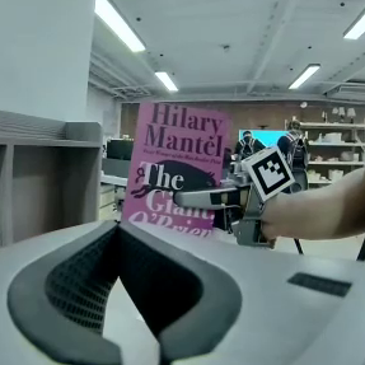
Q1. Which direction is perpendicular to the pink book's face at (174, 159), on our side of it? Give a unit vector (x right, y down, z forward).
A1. [0.24, 0.13, -0.96]

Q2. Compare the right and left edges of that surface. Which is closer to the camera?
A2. Left

